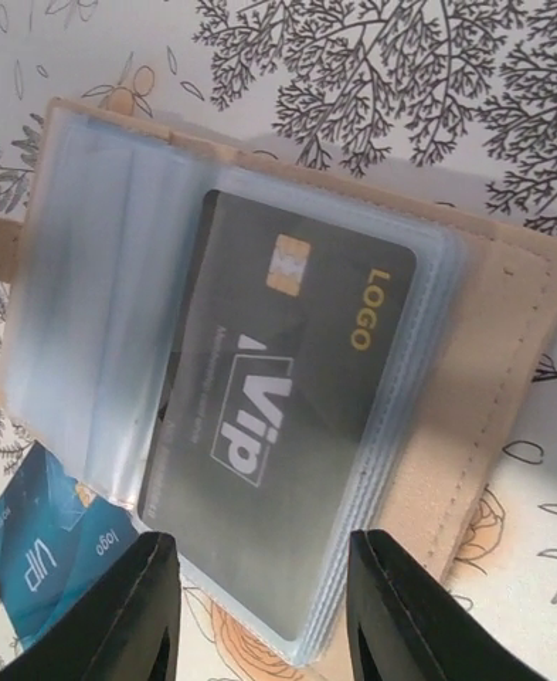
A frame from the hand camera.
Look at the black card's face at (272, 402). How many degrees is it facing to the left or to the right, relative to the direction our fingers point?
left by 39°
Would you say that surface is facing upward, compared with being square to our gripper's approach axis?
yes
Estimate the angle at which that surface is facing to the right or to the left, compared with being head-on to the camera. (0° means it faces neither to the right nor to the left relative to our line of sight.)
left by 38°
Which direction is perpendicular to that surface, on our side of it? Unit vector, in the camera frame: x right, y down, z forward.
(-0.60, 0.05, -0.80)
